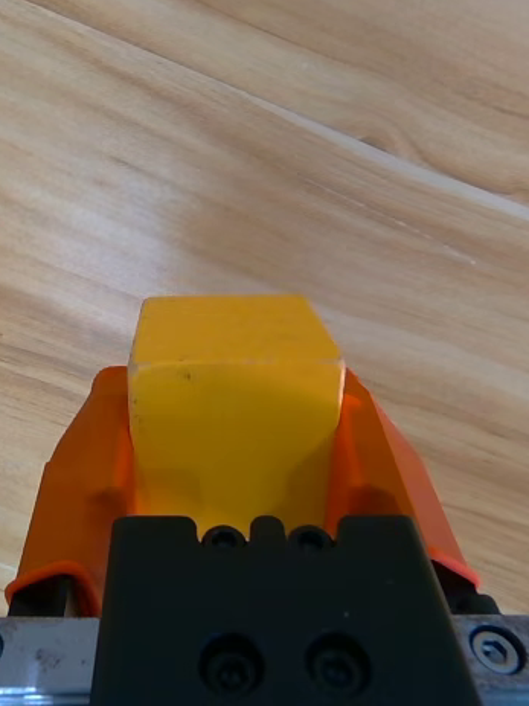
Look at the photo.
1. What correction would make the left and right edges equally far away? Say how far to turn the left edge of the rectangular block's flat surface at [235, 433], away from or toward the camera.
turn it 6° away from the camera
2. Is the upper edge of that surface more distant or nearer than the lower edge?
nearer
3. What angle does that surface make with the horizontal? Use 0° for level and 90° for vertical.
5°
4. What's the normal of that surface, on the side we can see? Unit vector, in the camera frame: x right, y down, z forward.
(0.14, 0.41, -0.90)
